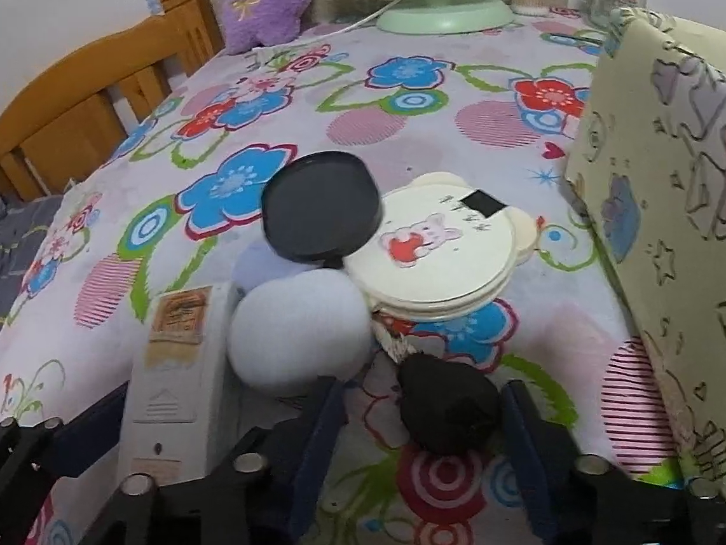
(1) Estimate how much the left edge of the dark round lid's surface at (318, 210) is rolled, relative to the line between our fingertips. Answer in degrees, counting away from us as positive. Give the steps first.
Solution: Normal (right, down, forward): x=-0.22, y=-0.59, z=-0.78
Line between the fingertips: x=0.99, y=0.00, z=-0.14
Result: 6
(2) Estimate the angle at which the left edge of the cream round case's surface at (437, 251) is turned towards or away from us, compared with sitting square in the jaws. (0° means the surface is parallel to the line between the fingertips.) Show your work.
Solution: Normal (right, down, forward): x=-0.21, y=-0.62, z=-0.76
Line between the fingertips: x=0.99, y=0.00, z=-0.14
Result: away by 5 degrees
